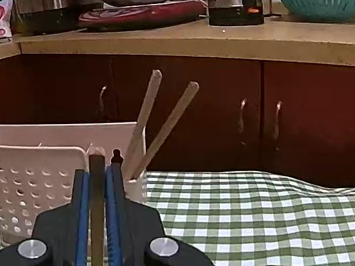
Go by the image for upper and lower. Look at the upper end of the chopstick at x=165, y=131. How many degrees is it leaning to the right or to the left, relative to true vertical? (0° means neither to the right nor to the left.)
right by 29°
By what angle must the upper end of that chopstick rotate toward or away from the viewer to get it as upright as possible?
turn it away from the viewer by 27°
